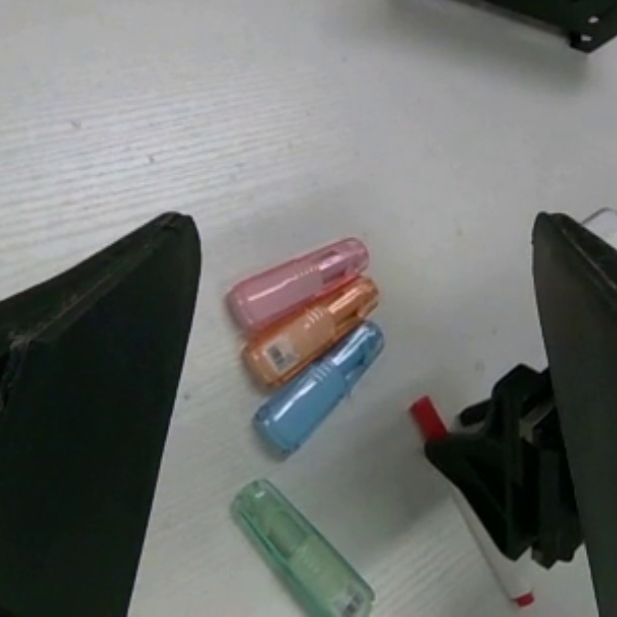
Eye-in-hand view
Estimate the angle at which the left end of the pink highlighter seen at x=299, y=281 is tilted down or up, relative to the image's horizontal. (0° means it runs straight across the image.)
26° down
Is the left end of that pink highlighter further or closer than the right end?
Closer
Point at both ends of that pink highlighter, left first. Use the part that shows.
x=231, y=314 and x=366, y=248
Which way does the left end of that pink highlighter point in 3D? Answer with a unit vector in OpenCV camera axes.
x=-0.78, y=0.40, z=-0.49
